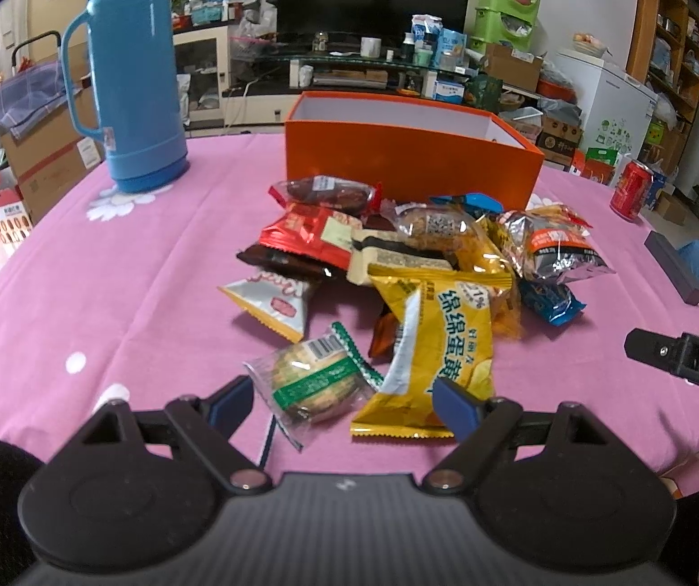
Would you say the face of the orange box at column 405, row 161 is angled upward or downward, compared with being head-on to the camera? Down.
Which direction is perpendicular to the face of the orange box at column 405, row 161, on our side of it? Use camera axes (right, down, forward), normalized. [0.02, 0.71, -0.70]
